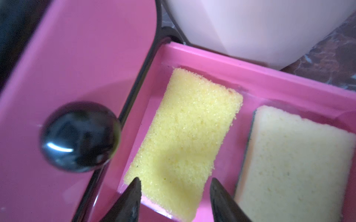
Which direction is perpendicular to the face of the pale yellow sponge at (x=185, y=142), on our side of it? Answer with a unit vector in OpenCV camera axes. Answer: x=-0.01, y=-0.11, z=-0.99
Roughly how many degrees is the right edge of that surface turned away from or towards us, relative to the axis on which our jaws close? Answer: 2° towards
